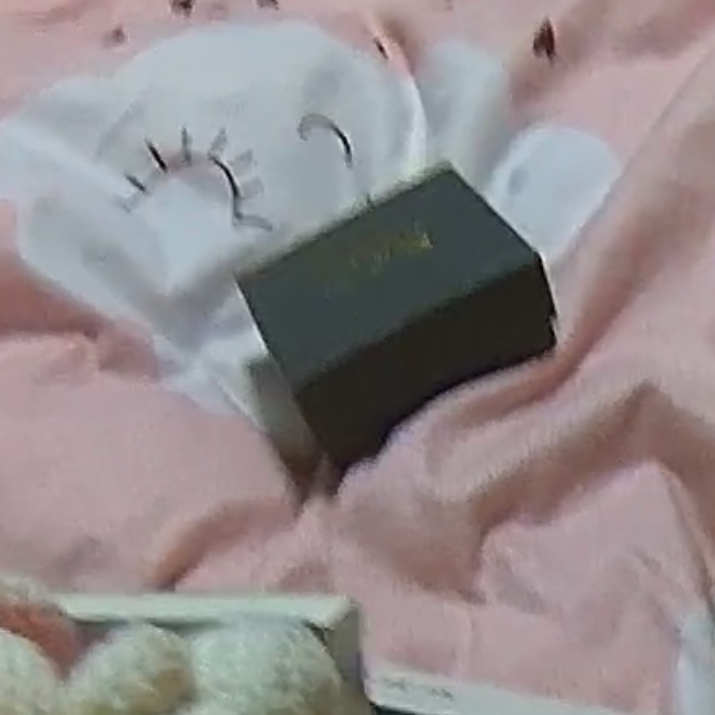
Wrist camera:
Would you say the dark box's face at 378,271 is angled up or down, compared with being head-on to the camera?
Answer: up
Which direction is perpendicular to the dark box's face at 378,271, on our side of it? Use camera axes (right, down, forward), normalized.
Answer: [-0.35, -0.75, -0.56]
